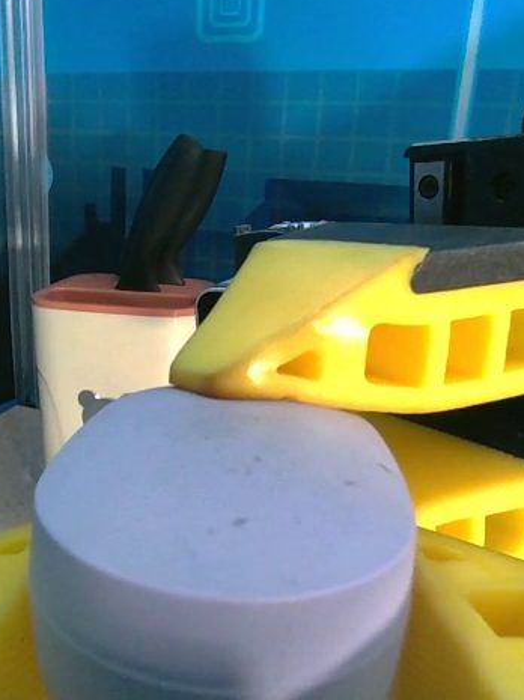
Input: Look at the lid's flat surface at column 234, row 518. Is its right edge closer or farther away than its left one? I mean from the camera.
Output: farther away
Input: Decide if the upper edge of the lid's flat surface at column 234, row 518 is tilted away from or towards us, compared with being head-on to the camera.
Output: away
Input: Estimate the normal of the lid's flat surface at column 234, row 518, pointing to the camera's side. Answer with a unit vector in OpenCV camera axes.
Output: (0.12, -0.93, -0.34)
